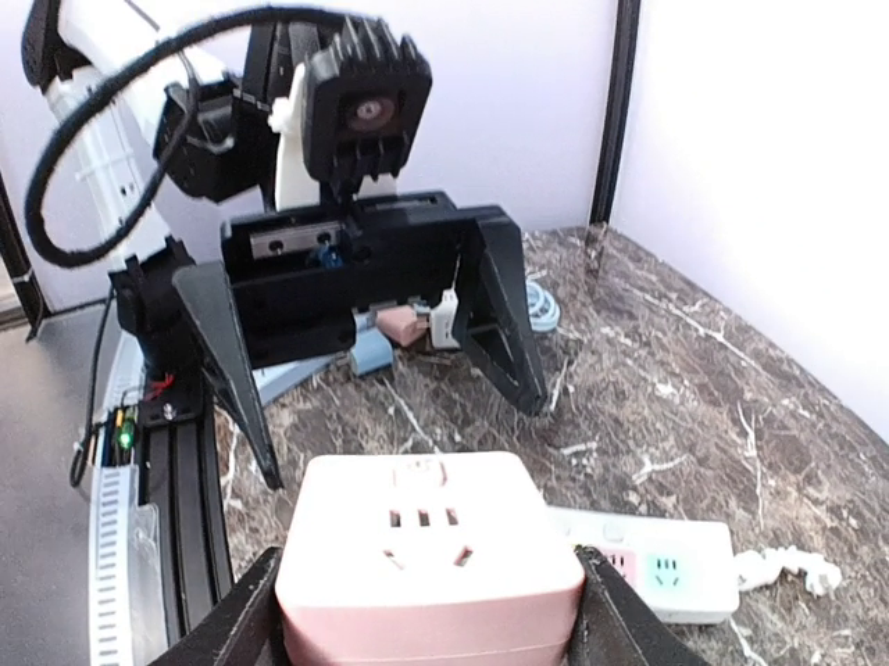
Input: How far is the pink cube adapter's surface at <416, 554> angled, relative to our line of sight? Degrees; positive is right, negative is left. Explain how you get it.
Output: Normal (right, down, forward): (0.04, -0.98, -0.22)
Result: 1
